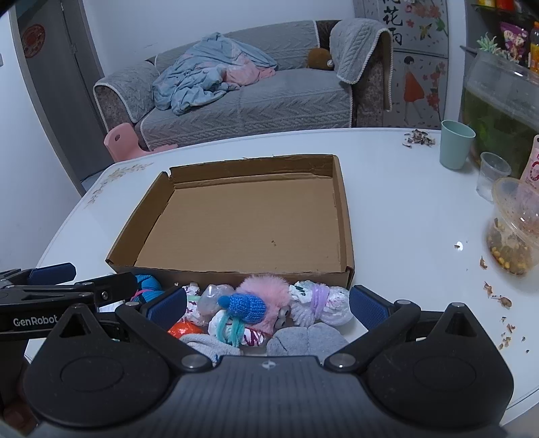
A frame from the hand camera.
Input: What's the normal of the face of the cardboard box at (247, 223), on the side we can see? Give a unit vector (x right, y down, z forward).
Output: x=-0.18, y=-0.70, z=-0.69
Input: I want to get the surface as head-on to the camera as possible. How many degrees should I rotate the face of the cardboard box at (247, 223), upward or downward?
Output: Turn it 45 deg down
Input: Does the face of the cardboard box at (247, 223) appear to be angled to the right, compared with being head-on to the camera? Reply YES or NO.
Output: NO
